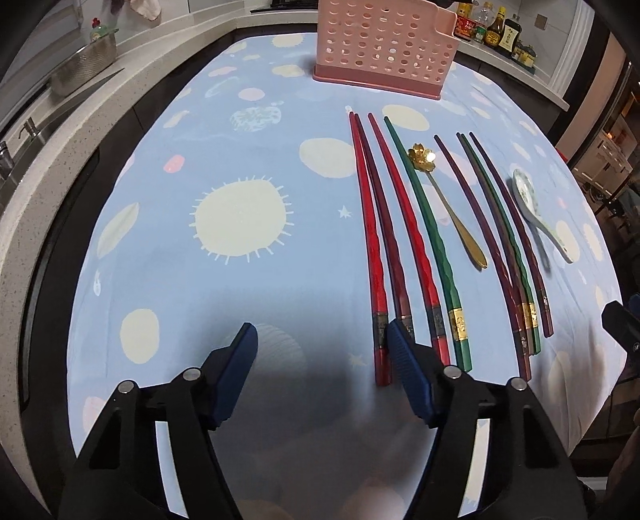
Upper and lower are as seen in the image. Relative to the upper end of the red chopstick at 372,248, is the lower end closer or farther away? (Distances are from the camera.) Closer.
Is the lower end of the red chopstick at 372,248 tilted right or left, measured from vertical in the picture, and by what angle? 7° right.
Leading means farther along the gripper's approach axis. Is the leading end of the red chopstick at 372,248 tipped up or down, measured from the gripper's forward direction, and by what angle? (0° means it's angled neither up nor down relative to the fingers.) 49° up.
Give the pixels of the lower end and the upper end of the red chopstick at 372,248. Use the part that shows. 382,386 and 351,112
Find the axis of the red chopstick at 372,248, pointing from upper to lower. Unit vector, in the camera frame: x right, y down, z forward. x=0.00, y=0.90, z=-0.44
